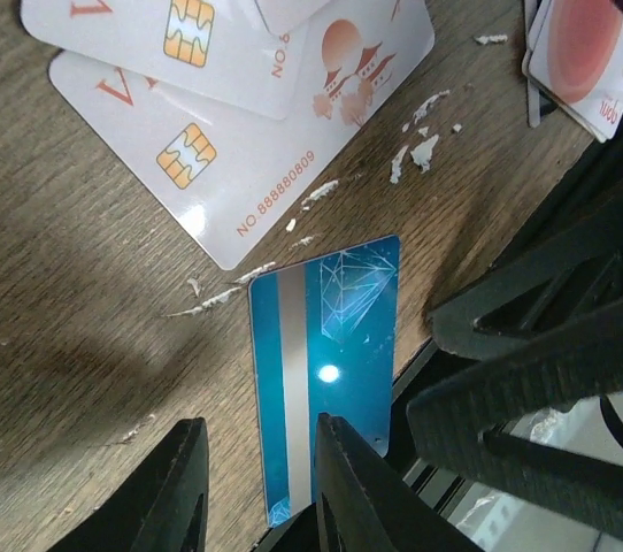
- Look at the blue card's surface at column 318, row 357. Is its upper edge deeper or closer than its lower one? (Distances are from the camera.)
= closer
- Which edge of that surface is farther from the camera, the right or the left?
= right
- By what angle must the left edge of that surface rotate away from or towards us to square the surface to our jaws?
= turn it 33 deg away from us
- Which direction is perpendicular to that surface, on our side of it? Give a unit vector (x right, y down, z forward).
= (0.63, 0.28, -0.73)
